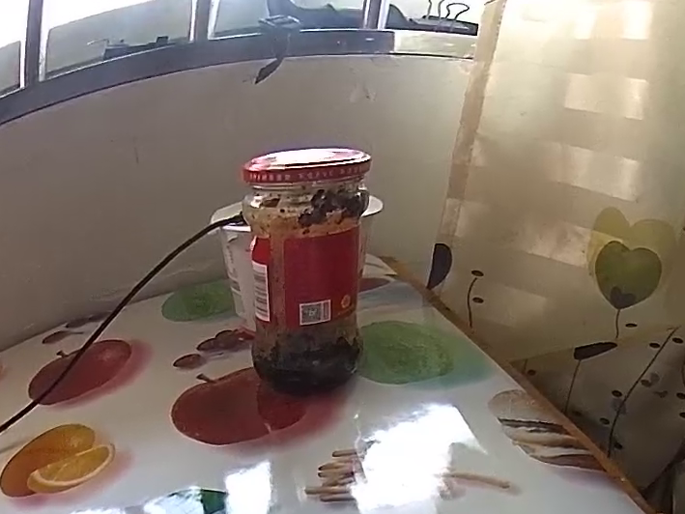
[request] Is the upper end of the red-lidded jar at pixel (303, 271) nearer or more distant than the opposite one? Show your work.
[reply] Ends: upper (306, 149); lower (307, 394)
Axis, lower to upper (right, down, forward): [0.00, -0.95, -0.30]
Result: Nearer.
